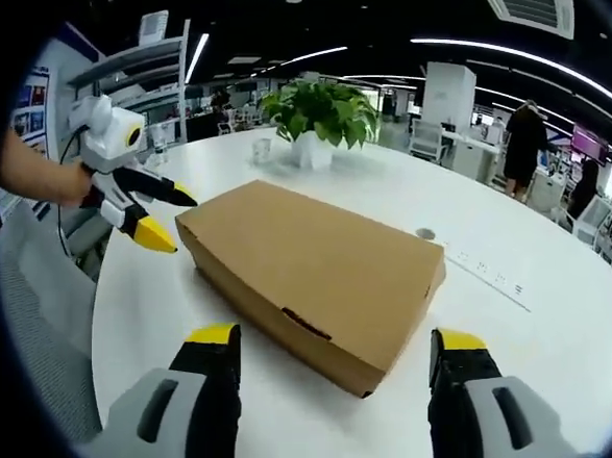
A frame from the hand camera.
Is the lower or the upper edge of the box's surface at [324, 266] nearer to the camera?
lower
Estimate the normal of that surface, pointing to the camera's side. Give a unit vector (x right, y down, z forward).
[-0.01, -0.84, -0.54]
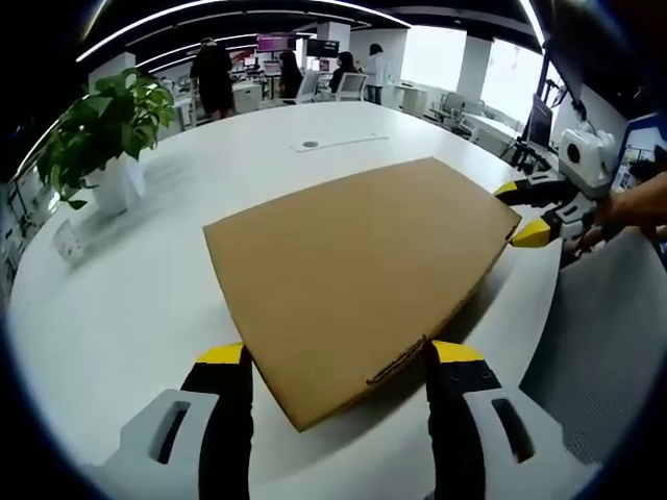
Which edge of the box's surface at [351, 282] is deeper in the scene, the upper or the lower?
upper
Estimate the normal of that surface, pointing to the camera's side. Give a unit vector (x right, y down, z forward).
[0.05, -0.67, -0.74]
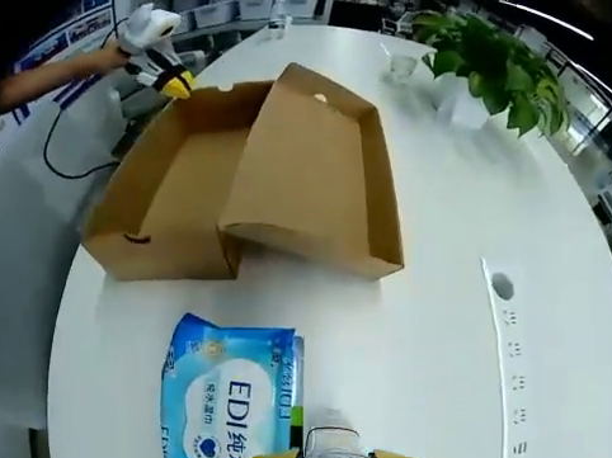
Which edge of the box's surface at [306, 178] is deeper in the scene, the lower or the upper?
upper
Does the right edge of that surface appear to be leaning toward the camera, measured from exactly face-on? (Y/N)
N
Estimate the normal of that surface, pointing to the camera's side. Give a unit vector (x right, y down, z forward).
[0.55, -0.46, -0.69]
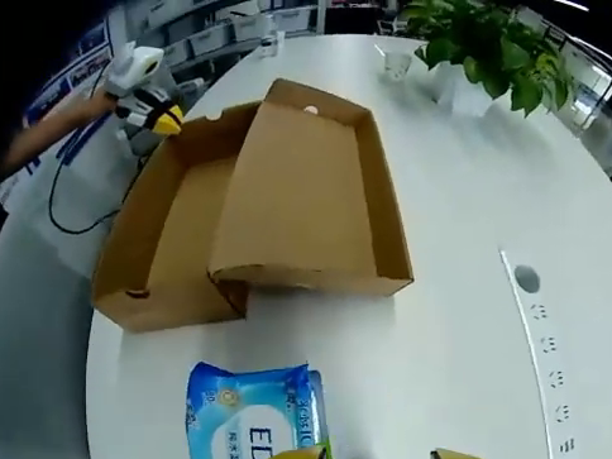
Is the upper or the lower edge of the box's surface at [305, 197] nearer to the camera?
lower
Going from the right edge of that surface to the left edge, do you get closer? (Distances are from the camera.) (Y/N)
Y
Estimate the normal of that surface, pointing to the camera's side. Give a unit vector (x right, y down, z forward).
[0.41, -0.57, -0.71]
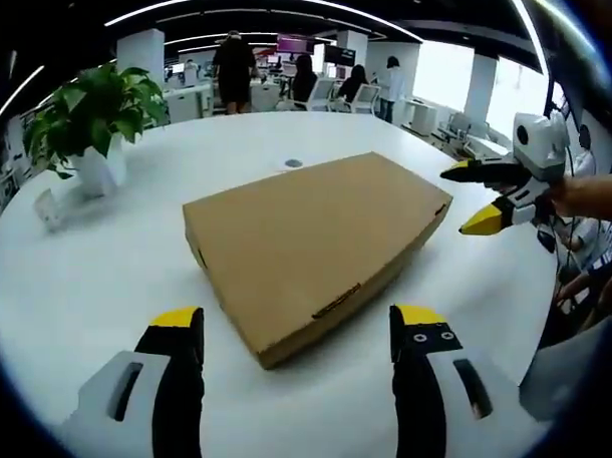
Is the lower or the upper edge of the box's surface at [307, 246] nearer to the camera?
lower
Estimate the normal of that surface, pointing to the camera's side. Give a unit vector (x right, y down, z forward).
[0.09, -0.72, -0.68]
